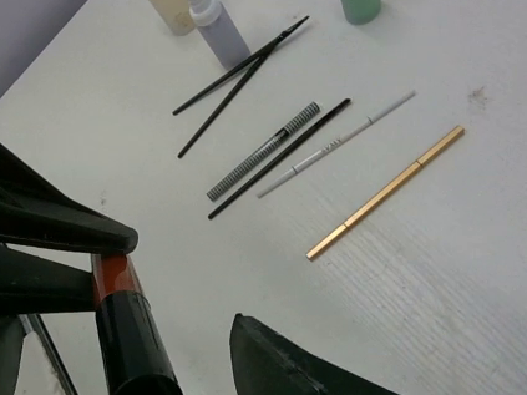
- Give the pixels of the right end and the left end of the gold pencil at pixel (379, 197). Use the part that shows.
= (462, 127) and (308, 258)
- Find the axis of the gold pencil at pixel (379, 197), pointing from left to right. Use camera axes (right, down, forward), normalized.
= [0.73, -0.68, 0.02]
